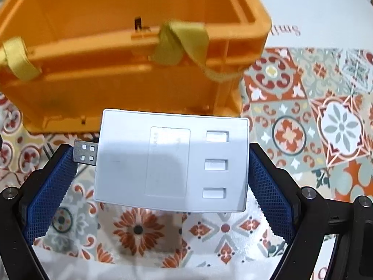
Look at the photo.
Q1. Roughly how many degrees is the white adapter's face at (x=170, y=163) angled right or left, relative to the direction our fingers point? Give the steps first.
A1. Normal (right, down, forward): x=0.07, y=-0.10, z=-0.99
Fingers: x=-0.12, y=-0.48, z=0.87
Result: 4 degrees left

